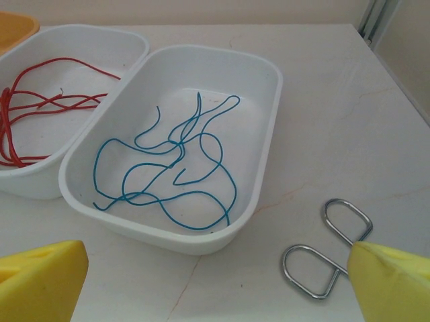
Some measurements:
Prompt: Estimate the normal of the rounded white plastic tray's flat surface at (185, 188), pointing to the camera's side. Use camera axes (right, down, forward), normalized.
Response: x=0.02, y=-0.60, z=-0.80

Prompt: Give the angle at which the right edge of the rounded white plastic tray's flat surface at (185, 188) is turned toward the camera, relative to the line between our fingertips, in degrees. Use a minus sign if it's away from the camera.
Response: -1

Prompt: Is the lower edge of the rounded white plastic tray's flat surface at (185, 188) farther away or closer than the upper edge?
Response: Closer

